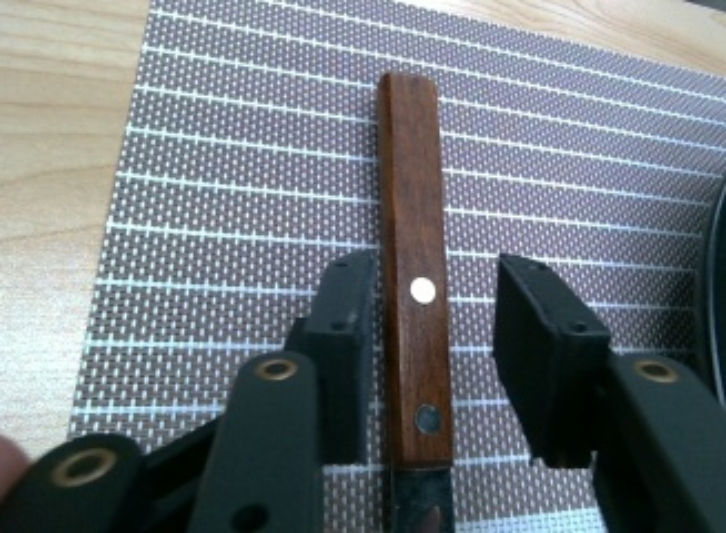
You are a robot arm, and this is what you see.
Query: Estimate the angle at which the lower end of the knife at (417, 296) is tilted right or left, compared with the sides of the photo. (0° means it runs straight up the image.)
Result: 2° right
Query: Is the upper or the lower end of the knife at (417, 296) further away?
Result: The upper end
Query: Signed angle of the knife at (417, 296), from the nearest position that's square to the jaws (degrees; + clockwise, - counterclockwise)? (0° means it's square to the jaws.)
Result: -1
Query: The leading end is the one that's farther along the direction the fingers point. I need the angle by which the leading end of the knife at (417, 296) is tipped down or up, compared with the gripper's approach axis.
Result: 52° up
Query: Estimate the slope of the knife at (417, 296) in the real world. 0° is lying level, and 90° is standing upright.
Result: 1°
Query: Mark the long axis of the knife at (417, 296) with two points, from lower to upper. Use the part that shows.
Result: (425, 531) and (409, 73)
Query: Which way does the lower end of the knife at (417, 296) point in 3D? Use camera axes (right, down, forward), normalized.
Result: (-0.01, 0.93, -0.36)
